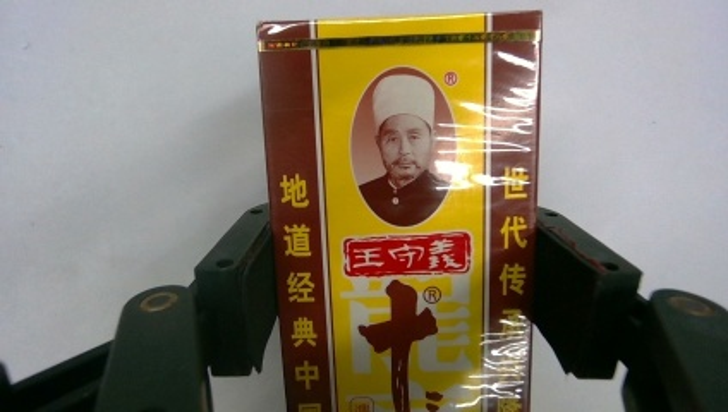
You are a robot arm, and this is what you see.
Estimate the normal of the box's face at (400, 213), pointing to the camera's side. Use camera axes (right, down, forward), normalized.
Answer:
x=0.01, y=0.15, z=-0.99
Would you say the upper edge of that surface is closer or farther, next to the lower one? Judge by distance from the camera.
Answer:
closer
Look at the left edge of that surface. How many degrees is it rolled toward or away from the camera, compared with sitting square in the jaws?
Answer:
toward by 1°
